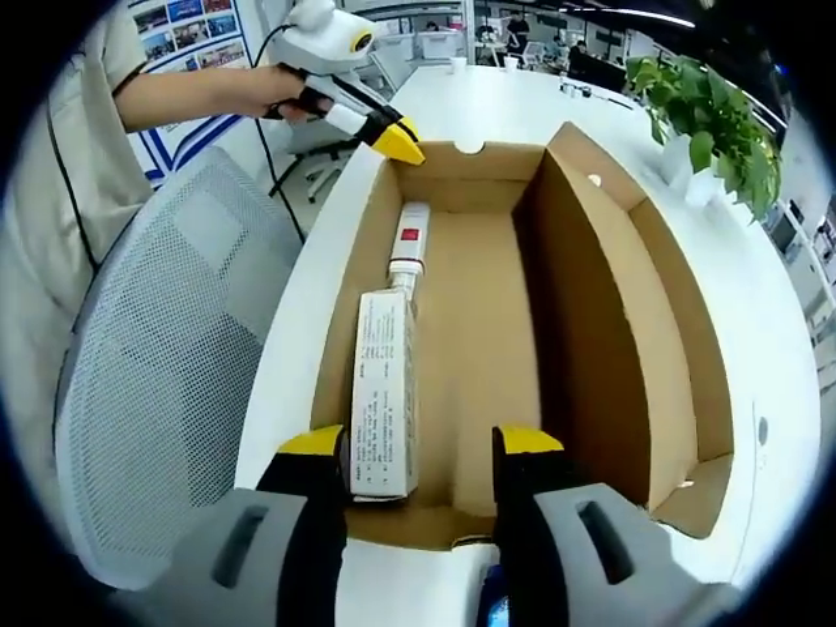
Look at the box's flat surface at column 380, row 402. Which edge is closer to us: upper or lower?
Lower

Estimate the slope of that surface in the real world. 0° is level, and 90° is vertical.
2 degrees

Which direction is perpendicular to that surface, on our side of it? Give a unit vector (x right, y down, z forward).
(-0.07, -0.51, -0.86)

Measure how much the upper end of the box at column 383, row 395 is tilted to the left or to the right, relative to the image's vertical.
0 degrees

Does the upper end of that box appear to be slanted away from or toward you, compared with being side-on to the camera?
Away

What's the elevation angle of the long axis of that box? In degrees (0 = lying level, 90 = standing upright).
1 degree

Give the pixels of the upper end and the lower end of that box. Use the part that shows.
column 385, row 290 and column 385, row 500

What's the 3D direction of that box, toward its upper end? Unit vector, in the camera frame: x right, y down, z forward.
(-0.04, -0.87, 0.50)

